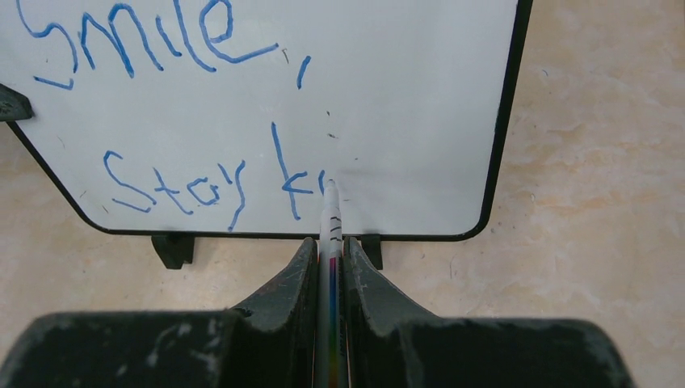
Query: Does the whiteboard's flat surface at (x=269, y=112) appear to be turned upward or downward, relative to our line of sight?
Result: Down
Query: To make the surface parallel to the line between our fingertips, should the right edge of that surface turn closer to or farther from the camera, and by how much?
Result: Turn it farther from the camera by 8°
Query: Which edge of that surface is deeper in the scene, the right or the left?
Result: Left
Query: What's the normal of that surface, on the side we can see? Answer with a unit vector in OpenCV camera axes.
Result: (-0.14, 0.62, -0.77)
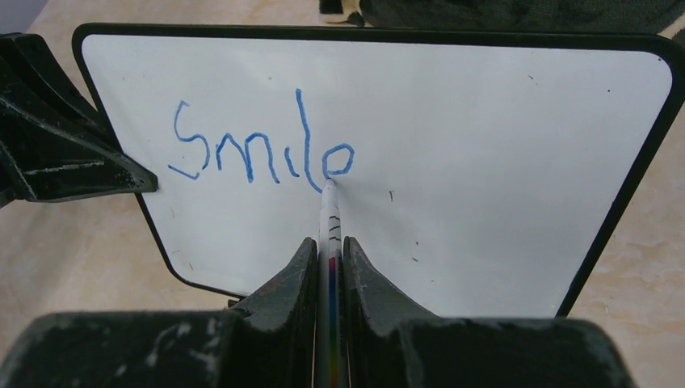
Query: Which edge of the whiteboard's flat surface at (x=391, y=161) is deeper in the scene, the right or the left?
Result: Left
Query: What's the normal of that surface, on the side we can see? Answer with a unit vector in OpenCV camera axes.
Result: (-0.30, 0.55, -0.78)
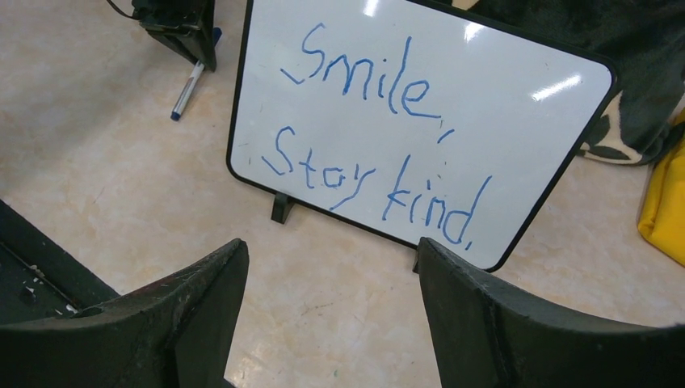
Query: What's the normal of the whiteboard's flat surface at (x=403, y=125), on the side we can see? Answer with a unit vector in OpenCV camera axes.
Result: (-0.25, 0.41, -0.88)
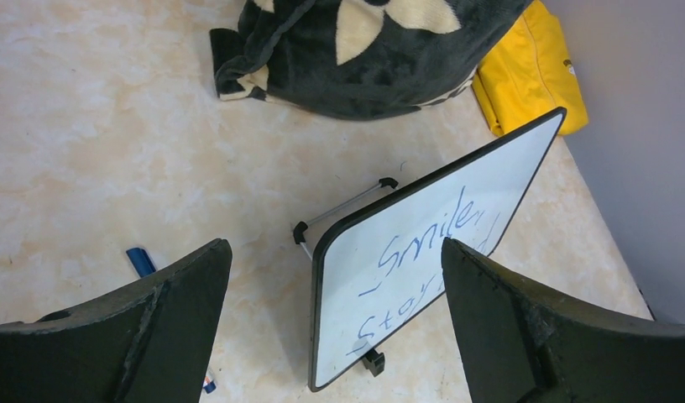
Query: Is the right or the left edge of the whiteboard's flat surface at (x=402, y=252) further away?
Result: Right
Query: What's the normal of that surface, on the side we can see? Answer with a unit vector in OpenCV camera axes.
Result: (0.64, 0.54, -0.55)
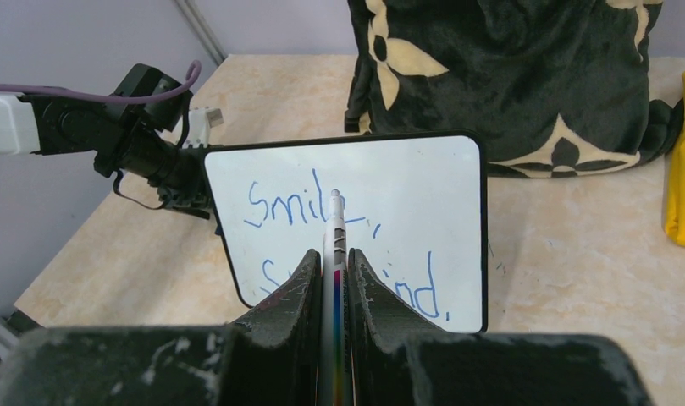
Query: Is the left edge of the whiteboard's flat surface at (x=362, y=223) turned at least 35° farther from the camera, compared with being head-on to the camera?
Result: No
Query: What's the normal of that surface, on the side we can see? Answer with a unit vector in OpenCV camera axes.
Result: (-0.37, 0.37, -0.85)
